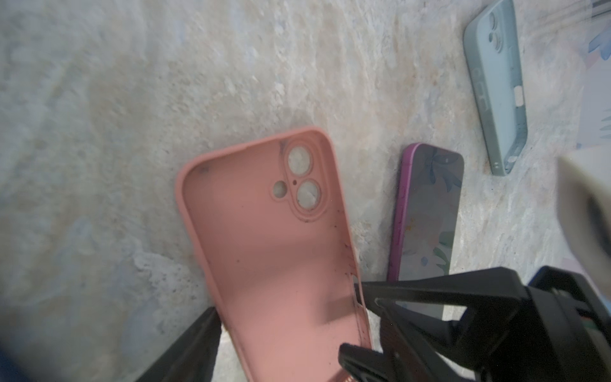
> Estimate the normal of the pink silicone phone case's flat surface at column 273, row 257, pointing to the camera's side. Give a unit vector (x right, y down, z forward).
[0.52, 0.07, -0.85]
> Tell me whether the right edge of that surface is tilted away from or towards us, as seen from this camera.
Away
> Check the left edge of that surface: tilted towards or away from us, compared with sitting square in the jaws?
Towards
